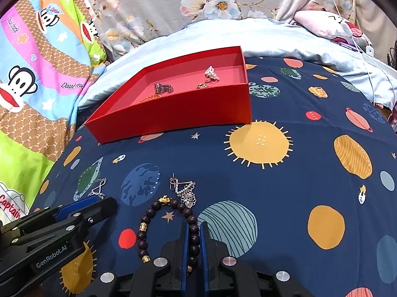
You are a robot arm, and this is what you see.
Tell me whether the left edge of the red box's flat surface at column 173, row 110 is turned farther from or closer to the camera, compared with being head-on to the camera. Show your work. Normal (right, down, forward): (-0.16, 0.72, -0.67)
Result: Farther
